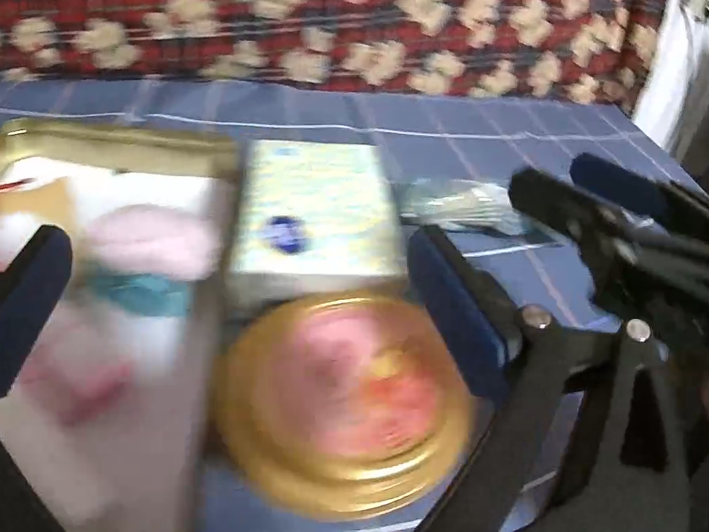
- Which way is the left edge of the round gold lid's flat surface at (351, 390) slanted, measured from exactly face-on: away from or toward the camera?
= Toward
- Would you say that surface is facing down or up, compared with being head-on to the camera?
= Up
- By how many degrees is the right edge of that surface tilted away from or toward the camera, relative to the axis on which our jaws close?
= 1° away
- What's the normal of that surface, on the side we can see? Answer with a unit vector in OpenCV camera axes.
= [0.19, -0.67, -0.72]
